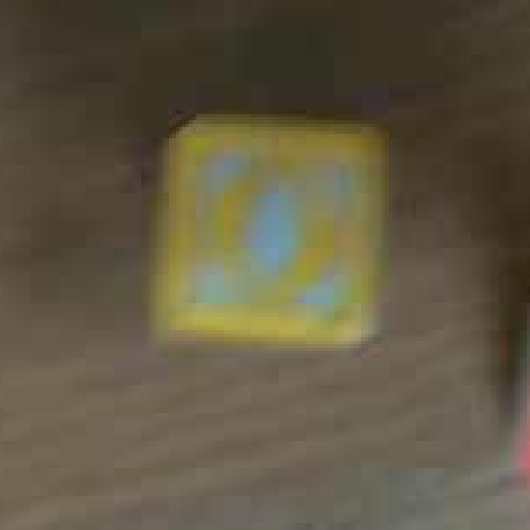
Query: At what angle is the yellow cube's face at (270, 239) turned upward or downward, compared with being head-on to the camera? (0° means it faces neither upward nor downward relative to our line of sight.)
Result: 5° up
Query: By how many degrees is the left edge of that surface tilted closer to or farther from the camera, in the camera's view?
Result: 7° farther
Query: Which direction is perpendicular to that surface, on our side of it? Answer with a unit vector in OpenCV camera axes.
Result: [-0.13, -0.06, -0.99]
